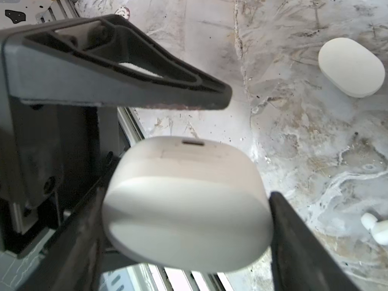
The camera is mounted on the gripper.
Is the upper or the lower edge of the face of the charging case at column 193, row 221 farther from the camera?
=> The lower edge
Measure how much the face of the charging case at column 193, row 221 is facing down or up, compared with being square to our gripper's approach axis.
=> 10° up
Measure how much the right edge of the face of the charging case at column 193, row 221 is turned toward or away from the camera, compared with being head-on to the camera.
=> 5° toward the camera
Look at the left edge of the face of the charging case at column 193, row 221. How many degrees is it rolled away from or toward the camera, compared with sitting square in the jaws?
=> 5° away from the camera
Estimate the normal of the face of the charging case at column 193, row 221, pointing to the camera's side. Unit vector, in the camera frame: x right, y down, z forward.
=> [-0.05, 0.57, -0.82]
